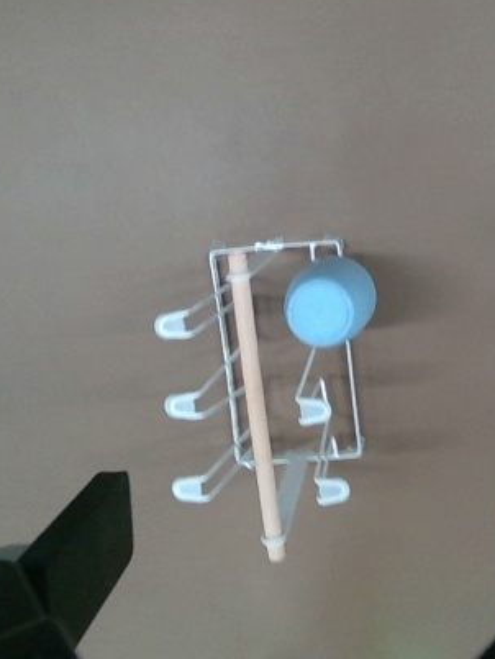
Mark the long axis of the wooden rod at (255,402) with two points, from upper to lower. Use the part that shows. (236,254) and (276,561)
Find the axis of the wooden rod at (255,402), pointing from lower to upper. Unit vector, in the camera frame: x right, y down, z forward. (-0.13, -0.97, -0.21)
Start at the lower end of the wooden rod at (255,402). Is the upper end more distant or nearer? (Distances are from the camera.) Nearer.
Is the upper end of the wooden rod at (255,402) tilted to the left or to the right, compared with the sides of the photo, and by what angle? Left by 7°.
